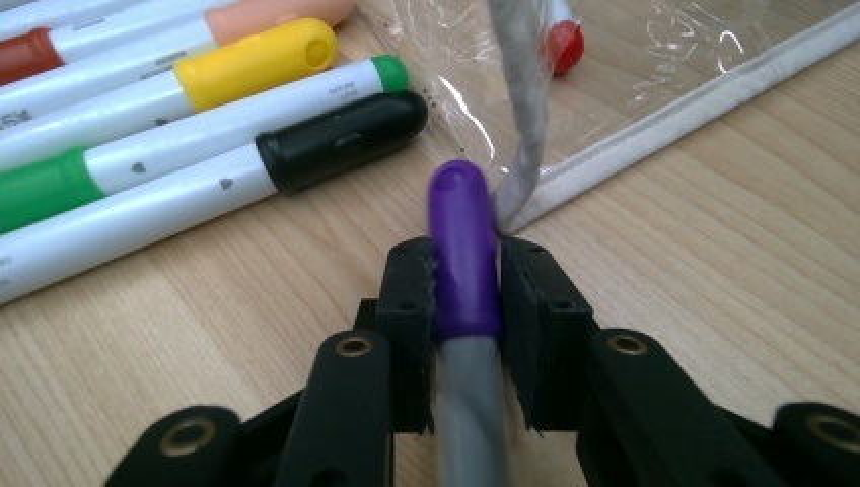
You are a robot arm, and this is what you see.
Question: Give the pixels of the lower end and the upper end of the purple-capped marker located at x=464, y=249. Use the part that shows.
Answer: x=472, y=339 and x=457, y=160

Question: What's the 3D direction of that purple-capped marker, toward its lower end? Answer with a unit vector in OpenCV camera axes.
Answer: x=0.04, y=0.90, z=-0.43

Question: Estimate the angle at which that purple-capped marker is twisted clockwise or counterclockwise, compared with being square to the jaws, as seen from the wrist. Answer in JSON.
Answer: {"direction": "CCW", "degrees": 3}

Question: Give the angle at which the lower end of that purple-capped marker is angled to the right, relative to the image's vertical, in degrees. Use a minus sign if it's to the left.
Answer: 5

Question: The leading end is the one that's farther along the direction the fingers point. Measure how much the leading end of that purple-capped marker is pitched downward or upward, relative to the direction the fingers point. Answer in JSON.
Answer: {"direction": "up", "degrees": 46}

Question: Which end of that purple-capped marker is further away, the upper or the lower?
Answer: The upper end.

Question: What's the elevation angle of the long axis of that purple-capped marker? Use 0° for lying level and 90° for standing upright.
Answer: 1 degree.

